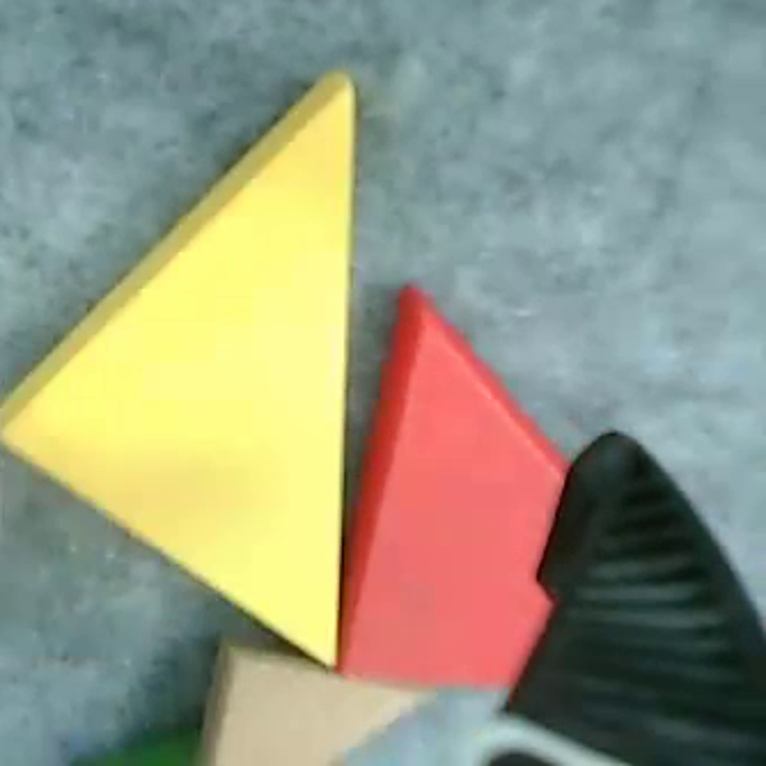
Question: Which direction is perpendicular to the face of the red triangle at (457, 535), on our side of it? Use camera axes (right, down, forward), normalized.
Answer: x=0.24, y=0.54, z=-0.81

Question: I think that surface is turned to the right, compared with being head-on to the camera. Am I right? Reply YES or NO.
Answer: YES

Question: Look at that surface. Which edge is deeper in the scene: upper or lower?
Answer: Lower.

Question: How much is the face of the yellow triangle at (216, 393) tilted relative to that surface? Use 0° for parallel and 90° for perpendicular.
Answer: 1 degree.

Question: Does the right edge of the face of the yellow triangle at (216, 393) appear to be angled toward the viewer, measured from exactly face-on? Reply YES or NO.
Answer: NO

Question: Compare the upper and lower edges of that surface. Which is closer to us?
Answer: Upper.

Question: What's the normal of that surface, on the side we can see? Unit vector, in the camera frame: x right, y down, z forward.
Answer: x=0.25, y=0.54, z=-0.80

